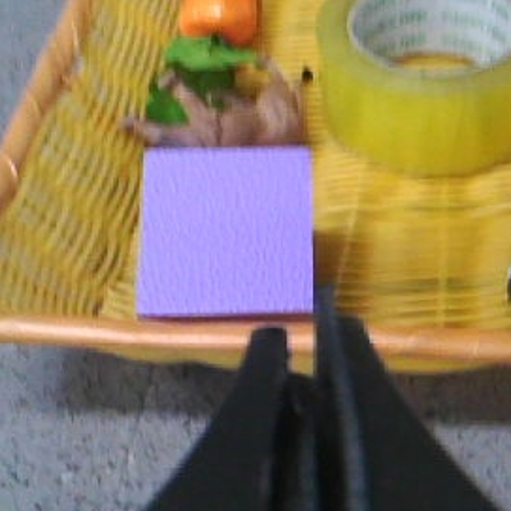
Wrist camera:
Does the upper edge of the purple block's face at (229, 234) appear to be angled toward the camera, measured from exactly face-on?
no
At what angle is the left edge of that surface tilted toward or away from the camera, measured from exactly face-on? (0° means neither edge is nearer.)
2 degrees away from the camera
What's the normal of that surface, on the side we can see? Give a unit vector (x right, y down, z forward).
[-0.01, -0.29, -0.96]
